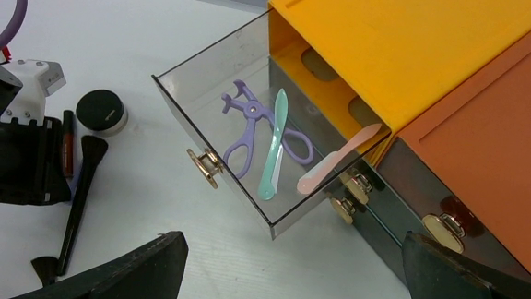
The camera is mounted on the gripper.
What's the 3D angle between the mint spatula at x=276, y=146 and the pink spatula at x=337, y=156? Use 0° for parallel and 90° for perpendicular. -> 42 degrees
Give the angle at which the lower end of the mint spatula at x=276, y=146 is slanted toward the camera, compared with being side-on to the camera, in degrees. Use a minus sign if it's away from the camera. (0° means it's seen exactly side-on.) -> 13
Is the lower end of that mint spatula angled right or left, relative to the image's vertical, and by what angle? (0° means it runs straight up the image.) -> left by 9 degrees
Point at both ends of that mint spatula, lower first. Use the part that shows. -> x=267, y=200 and x=285, y=89
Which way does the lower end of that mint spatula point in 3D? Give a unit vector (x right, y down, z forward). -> [-0.16, 0.97, -0.20]
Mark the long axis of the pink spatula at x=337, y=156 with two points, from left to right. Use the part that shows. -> x=297, y=190 and x=379, y=121
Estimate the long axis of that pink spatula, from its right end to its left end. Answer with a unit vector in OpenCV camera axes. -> [-0.76, 0.59, -0.25]
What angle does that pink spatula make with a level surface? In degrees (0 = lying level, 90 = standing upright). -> 1 degree
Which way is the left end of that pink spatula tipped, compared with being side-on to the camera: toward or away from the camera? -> toward the camera
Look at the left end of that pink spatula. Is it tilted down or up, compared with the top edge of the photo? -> down
